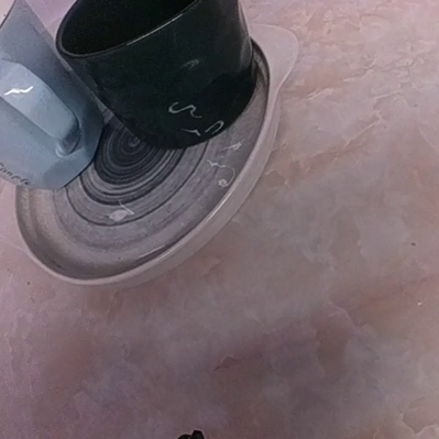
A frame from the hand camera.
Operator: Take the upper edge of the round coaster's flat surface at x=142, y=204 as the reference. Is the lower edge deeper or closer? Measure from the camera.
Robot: closer
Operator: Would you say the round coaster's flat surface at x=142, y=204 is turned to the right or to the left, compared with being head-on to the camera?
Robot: left
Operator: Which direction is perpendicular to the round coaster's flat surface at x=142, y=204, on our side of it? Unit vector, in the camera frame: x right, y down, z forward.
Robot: (-0.36, -0.35, -0.86)
